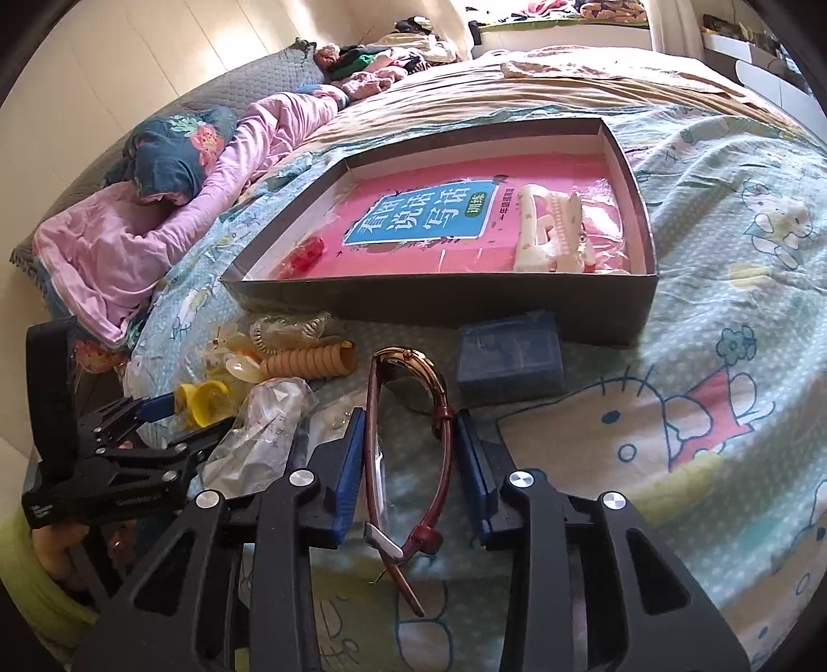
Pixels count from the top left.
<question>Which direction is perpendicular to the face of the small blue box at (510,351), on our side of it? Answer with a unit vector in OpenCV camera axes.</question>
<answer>[-0.36, -0.55, -0.75]</answer>
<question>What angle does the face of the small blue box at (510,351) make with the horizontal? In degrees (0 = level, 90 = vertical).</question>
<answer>3 degrees</answer>
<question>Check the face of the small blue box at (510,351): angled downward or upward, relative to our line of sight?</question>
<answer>up</answer>
